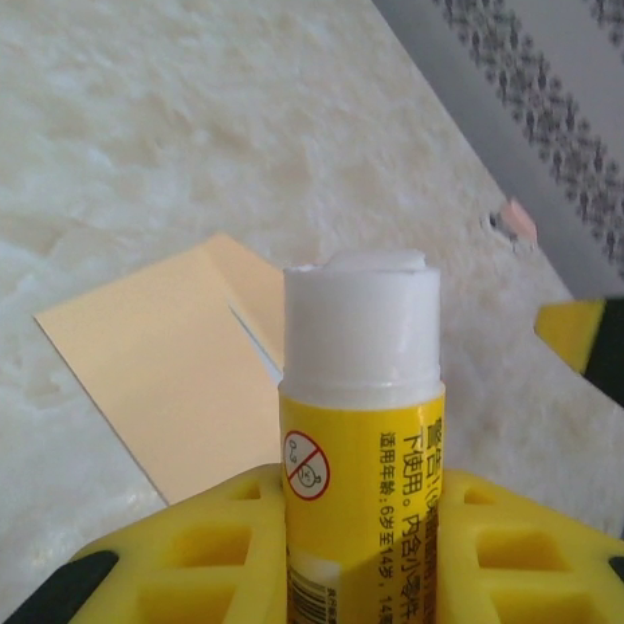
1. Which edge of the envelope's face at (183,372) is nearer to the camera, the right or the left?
The left edge
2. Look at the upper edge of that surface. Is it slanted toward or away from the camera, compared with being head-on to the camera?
Away from the camera
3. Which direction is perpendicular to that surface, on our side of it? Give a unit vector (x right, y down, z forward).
[0.53, -0.40, -0.75]
